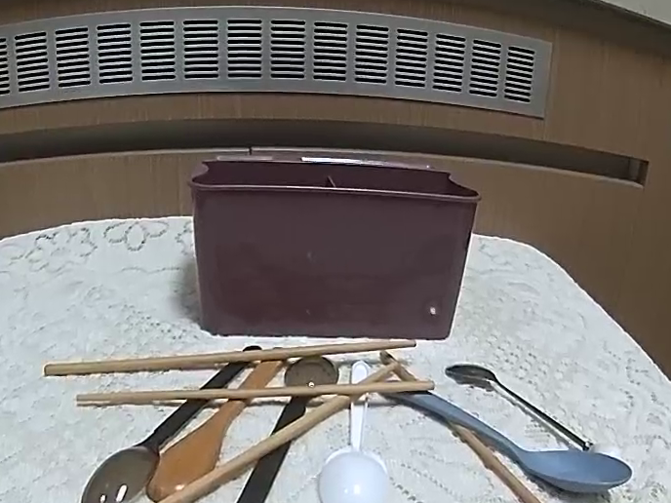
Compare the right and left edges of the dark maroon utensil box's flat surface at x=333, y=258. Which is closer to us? The left edge.
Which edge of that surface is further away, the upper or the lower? The lower edge.
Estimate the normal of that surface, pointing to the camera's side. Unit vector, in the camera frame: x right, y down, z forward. x=0.14, y=0.35, z=-0.93
